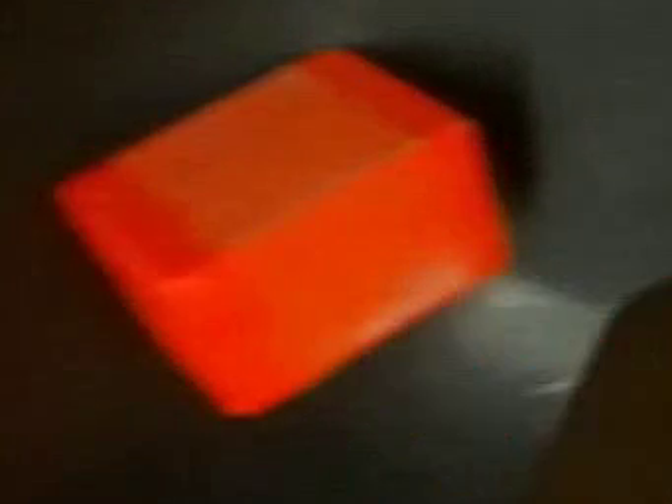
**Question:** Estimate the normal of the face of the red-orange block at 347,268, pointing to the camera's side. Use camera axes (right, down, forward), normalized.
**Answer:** [0.49, 0.38, -0.79]

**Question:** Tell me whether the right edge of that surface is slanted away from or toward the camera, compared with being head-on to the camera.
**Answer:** Away.

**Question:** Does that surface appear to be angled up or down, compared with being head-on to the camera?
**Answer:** Down.

